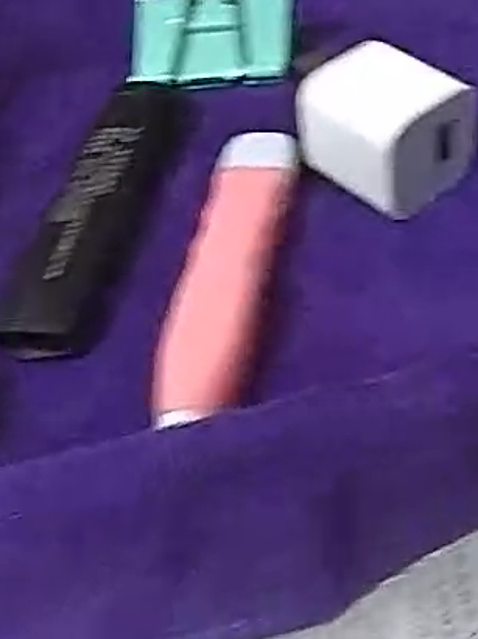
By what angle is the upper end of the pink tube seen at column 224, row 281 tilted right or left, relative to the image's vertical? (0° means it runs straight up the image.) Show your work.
Ends: upper column 268, row 132; lower column 188, row 433
Result: 15 degrees right.
